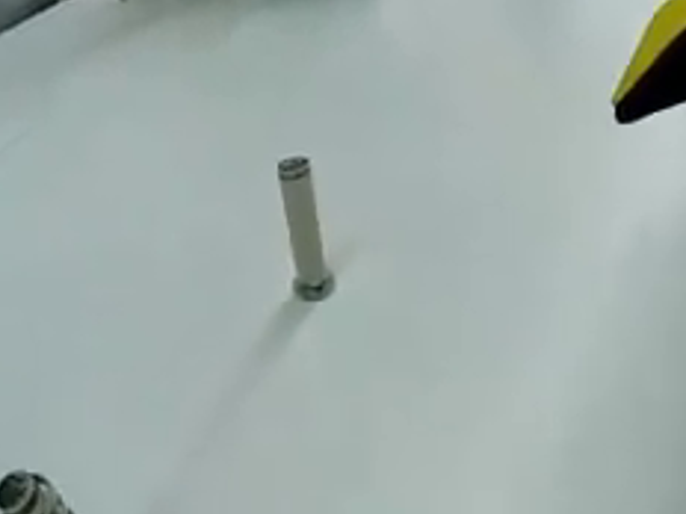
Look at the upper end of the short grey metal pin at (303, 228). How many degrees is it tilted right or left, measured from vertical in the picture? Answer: left by 10°
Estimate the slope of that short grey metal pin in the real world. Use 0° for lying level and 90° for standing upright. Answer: 89°
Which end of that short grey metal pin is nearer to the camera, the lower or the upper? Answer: the upper end
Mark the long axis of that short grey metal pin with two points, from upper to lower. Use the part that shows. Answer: (291, 157) and (317, 300)
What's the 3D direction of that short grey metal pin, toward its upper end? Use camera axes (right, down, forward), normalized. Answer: [-0.12, -0.78, -0.61]
